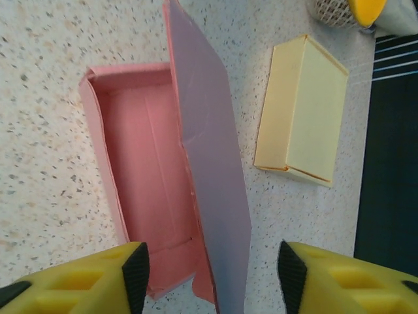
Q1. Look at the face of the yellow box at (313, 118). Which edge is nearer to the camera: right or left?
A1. the left edge

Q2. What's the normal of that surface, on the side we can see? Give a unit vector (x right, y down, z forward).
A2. x=0.60, y=0.03, z=-0.80

